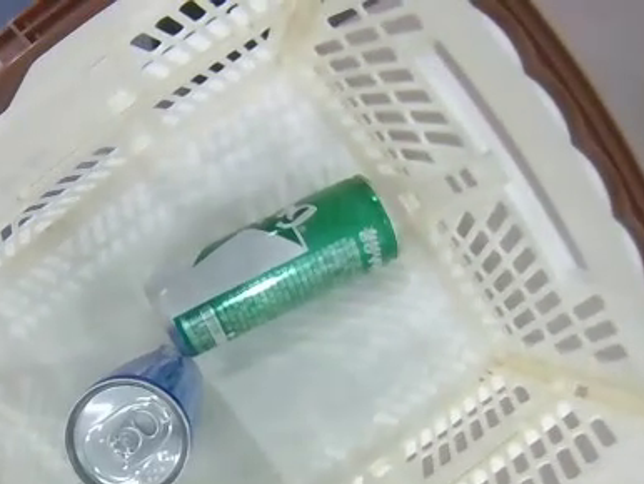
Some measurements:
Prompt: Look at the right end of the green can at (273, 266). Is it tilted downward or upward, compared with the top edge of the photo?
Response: up

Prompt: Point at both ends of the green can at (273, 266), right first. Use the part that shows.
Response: (382, 204) and (165, 329)

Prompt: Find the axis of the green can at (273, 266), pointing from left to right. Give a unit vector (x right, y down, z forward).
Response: [0.85, -0.49, 0.20]

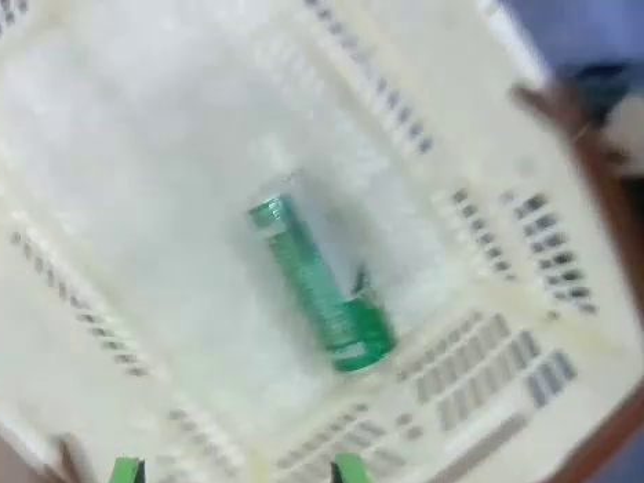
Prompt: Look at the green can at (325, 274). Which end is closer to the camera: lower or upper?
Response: upper

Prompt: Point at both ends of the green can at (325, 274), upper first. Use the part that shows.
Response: (277, 184) and (370, 365)

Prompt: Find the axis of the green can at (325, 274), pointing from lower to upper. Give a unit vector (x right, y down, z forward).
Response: [-0.45, -0.87, -0.19]

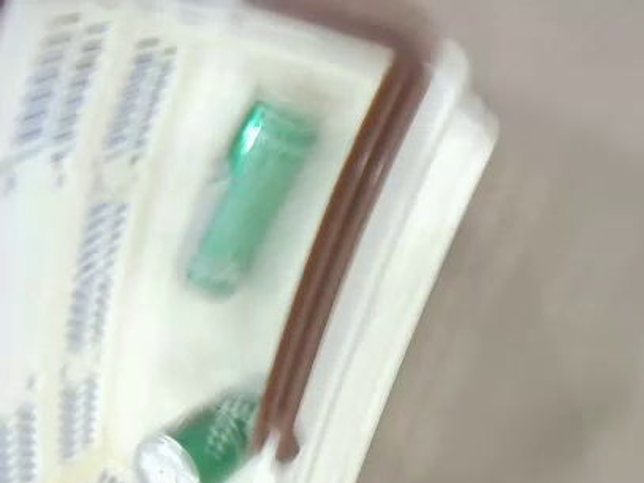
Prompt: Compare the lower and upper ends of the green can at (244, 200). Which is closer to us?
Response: upper

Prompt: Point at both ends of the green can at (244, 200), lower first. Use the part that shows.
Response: (207, 294) and (286, 108)

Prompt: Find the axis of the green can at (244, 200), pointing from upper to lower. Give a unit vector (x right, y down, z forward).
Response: [-0.41, 0.87, 0.27]

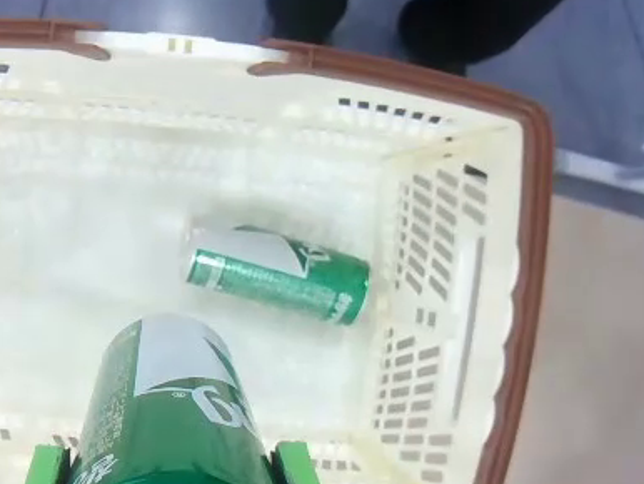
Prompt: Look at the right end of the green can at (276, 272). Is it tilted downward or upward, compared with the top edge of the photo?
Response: down

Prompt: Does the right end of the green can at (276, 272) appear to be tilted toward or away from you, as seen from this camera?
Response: away

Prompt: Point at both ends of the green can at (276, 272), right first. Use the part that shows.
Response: (366, 296) and (185, 249)

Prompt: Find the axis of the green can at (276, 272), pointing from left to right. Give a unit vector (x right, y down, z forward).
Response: [0.93, 0.25, 0.26]

